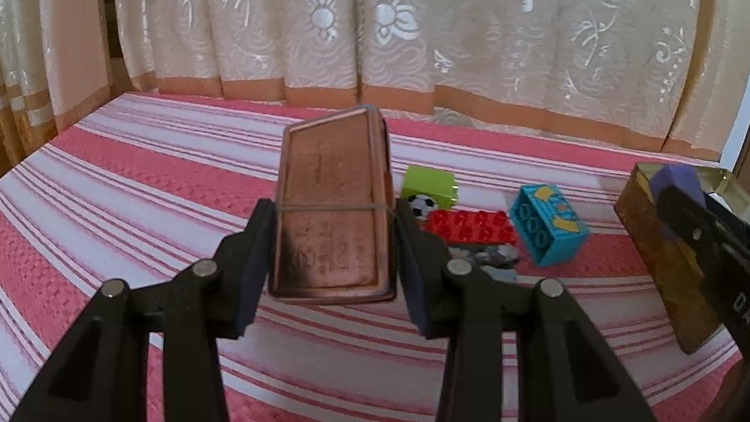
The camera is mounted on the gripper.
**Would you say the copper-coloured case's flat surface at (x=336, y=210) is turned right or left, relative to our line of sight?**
Left

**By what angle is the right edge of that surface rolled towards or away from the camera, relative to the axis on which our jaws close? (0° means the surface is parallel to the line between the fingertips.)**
18 degrees towards

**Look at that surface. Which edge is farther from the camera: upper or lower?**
Upper

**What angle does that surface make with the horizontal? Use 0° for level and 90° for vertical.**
33 degrees

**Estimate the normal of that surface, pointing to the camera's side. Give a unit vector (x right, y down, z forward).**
(-0.18, -0.32, -0.93)

